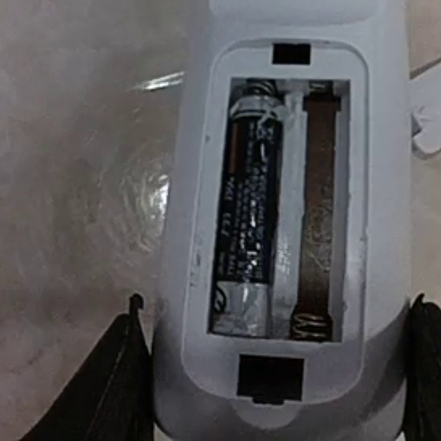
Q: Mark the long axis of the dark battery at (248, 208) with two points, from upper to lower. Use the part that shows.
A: (261, 80) and (235, 335)
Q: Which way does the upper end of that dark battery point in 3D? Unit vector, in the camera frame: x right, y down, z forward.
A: [0.11, -0.98, 0.15]
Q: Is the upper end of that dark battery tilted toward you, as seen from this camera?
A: nope
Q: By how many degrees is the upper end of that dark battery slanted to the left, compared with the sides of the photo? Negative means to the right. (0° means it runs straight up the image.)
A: -6
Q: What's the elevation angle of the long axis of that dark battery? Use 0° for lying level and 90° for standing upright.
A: 3°
